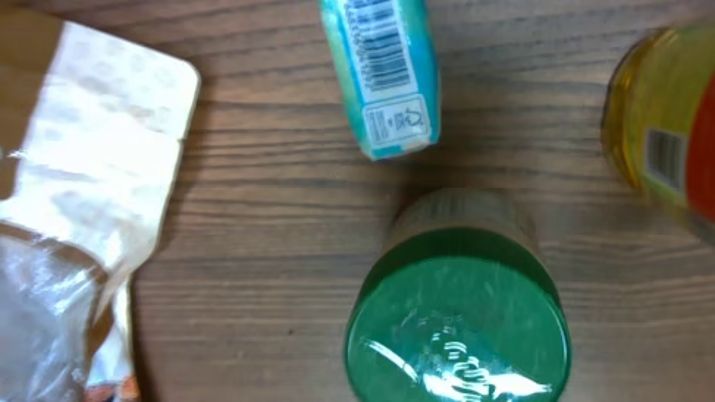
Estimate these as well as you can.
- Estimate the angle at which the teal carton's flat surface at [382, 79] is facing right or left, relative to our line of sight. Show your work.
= Normal (right, down, forward): x=-0.05, y=0.07, z=-1.00
Result: 0 degrees
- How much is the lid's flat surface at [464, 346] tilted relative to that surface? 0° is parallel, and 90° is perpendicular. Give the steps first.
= Normal (right, down, forward): x=-0.24, y=0.15, z=-0.96
Other normal: x=-0.05, y=0.07, z=-1.00
Result: 12 degrees
